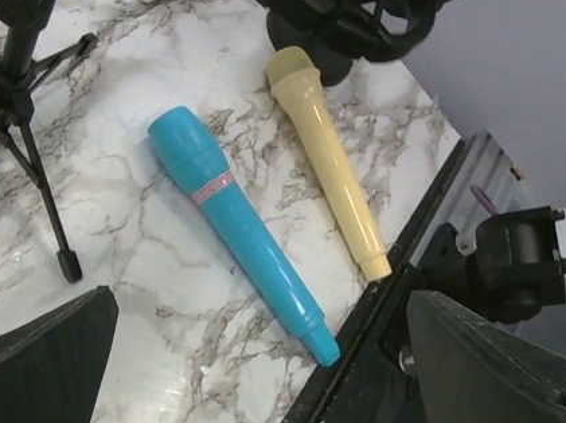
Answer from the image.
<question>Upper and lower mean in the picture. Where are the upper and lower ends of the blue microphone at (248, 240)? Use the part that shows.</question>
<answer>(161, 115) and (334, 362)</answer>
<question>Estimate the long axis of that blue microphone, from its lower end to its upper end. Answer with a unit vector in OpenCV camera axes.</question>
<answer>(-0.56, -0.82, -0.12)</answer>
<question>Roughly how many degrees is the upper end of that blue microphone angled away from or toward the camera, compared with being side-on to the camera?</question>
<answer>8 degrees toward</answer>
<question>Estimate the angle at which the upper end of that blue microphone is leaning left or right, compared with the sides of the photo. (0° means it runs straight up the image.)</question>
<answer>35 degrees left</answer>
